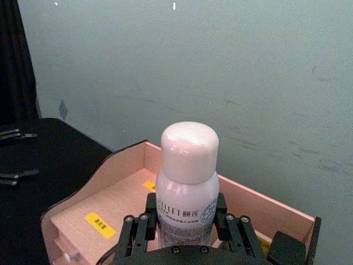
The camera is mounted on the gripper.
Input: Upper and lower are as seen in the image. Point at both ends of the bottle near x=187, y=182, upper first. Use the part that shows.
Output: x=191, y=121 and x=182, y=250
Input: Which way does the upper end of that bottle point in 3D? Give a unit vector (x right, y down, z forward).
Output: (0.05, -0.94, -0.33)
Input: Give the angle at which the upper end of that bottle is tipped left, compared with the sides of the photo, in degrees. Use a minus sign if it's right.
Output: -4
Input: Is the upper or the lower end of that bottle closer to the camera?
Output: The upper end.
